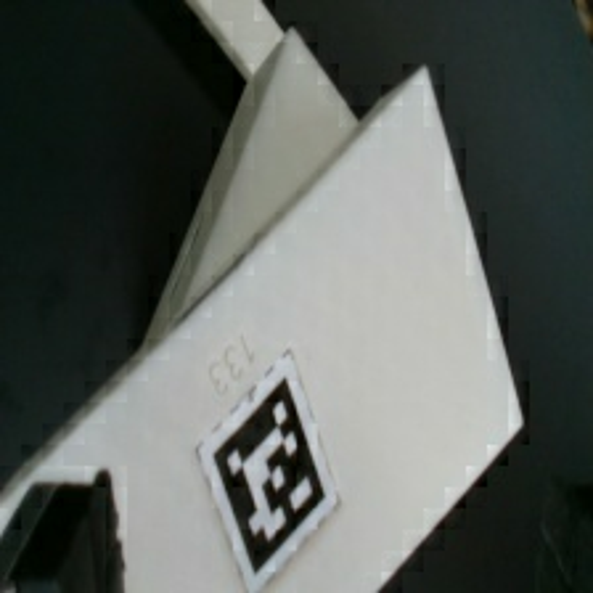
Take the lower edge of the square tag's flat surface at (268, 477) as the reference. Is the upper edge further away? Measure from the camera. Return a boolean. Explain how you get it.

Normal (right, down, forward): (0.17, 0.13, -0.98)
Result: False

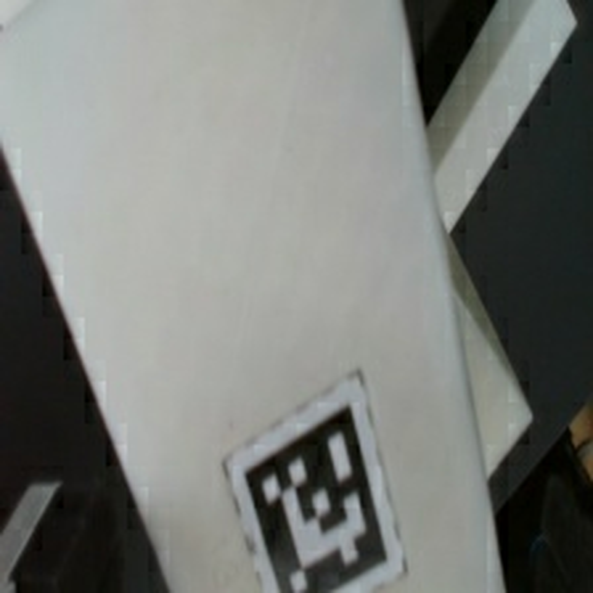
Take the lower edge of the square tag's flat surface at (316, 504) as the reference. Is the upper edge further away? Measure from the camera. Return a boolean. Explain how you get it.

Normal (right, down, forward): (0.00, 0.34, -0.94)
Result: False

